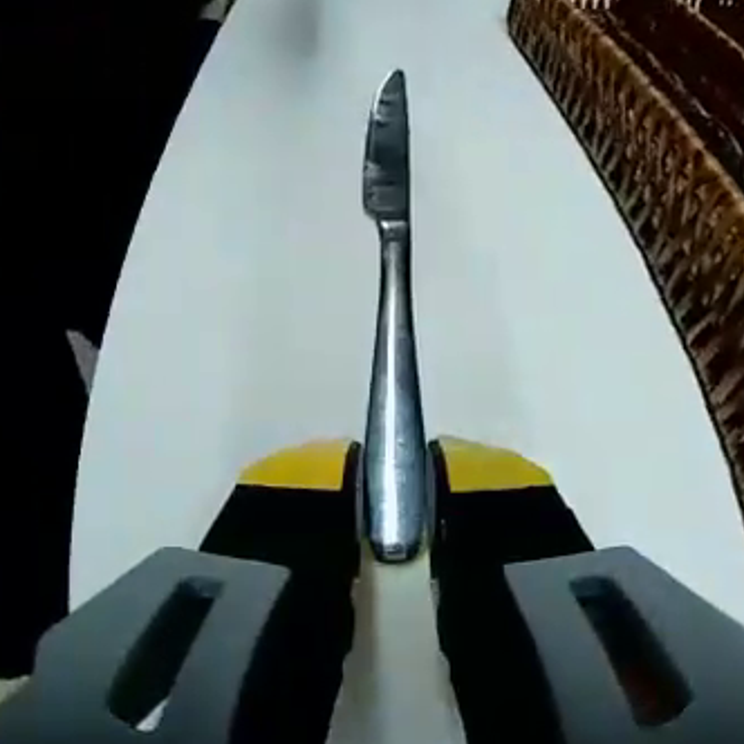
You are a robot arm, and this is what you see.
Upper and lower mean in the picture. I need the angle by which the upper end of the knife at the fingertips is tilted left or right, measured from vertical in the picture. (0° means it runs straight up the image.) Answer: 1° left
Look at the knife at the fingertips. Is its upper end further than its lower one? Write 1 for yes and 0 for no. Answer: 1
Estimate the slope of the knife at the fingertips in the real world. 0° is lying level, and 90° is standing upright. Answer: 1°
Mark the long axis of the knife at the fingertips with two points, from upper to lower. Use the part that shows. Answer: (386, 70) and (397, 561)
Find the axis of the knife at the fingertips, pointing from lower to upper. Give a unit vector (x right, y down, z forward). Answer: (0.00, -0.90, 0.43)
